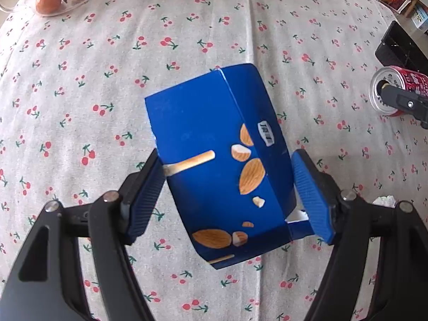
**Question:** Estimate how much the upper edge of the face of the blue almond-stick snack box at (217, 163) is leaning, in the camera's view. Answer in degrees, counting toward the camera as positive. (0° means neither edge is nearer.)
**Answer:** 3

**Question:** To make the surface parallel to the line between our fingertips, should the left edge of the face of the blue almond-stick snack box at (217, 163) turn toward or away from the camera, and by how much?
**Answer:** turn it toward the camera by 5 deg

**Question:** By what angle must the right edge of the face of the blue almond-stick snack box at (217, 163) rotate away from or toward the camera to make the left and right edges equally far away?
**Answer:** turn it away from the camera by 7 deg

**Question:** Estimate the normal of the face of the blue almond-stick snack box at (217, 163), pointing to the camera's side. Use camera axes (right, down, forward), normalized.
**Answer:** (-0.14, 0.04, -0.99)

